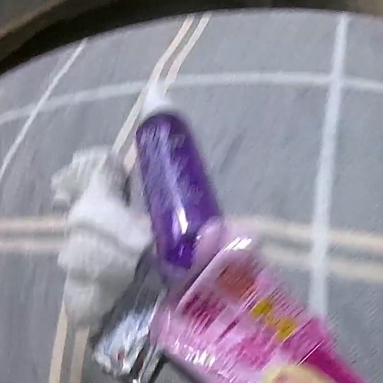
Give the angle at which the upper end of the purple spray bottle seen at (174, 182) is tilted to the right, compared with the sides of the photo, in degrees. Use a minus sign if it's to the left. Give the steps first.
Ends: upper (155, 84); lower (198, 282)
Result: -12
